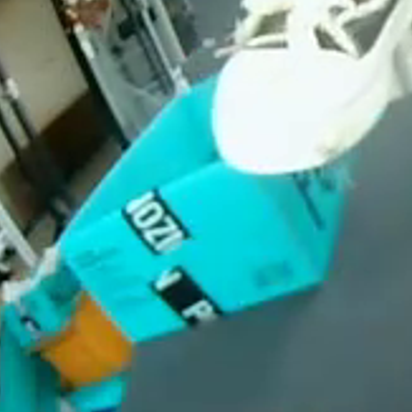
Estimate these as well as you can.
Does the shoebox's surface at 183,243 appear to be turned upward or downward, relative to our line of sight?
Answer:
Down
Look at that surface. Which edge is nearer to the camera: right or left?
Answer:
Right
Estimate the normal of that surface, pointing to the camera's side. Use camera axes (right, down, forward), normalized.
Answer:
[-0.31, 0.55, -0.78]
